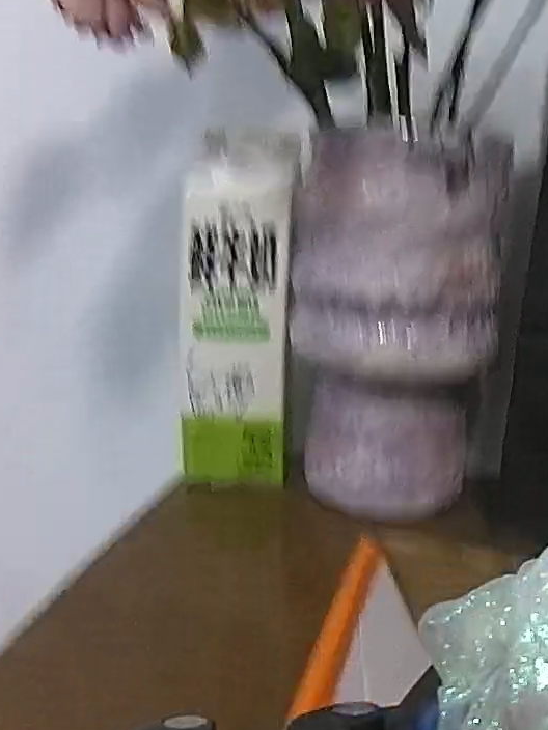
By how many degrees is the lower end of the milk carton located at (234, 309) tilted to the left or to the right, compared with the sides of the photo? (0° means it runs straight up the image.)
left by 2°
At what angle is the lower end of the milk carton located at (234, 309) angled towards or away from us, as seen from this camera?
away by 10°
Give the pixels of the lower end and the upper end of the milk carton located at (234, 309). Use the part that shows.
(235, 487) and (247, 132)
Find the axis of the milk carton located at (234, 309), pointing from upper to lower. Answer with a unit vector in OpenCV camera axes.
[-0.01, 0.97, 0.23]
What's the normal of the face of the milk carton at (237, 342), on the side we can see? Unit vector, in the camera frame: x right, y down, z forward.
[-0.13, 0.24, -0.96]
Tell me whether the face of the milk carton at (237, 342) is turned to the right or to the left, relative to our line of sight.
left
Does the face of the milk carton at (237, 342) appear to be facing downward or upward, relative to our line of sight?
down
